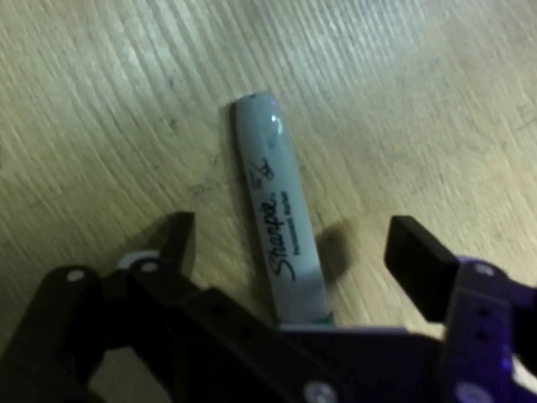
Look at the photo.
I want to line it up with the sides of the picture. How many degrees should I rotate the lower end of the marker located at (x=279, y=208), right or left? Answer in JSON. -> {"turn": "left", "degrees": 15}
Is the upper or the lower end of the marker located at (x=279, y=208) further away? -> Lower
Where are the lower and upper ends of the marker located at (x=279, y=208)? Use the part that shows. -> (x=310, y=325) and (x=249, y=95)
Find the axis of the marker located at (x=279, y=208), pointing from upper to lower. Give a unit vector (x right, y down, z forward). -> x=0.25, y=0.96, z=0.15
